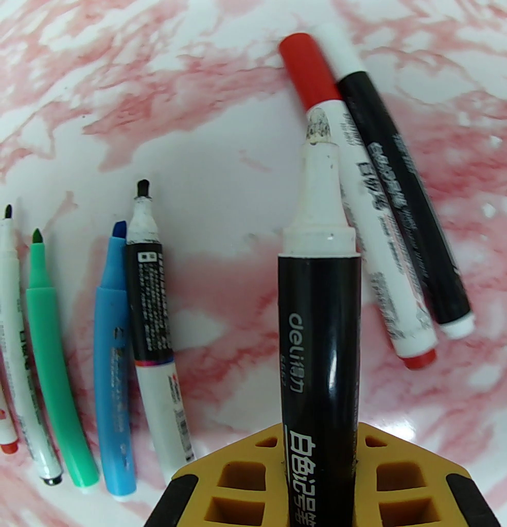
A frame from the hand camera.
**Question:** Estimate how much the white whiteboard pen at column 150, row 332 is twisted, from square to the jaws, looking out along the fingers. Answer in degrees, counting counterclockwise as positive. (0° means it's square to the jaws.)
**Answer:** 7

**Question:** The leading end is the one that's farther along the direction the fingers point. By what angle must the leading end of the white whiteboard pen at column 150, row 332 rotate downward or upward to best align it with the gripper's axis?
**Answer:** turn it down by 59 deg

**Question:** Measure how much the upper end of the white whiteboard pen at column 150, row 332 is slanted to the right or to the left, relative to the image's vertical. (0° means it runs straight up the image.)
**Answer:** left by 7 deg

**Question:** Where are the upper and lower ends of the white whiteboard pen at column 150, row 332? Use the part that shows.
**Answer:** column 143, row 179 and column 181, row 479

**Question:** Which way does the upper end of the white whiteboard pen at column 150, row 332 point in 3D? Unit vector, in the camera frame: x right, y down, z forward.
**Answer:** [-0.09, -0.99, 0.08]

